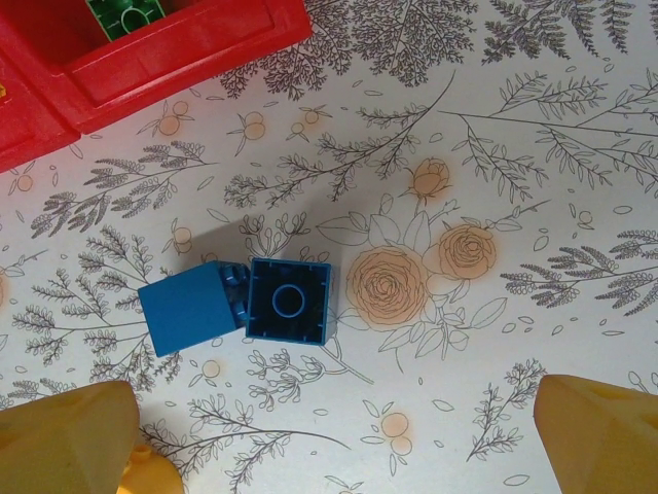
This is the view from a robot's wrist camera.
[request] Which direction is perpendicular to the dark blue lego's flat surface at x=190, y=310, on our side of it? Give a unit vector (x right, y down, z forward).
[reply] x=-0.12, y=-0.08, z=-0.99
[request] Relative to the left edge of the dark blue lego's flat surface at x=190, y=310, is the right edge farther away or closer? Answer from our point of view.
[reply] Closer.
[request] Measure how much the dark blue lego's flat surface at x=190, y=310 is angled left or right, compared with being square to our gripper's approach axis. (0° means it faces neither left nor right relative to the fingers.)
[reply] 8° left.
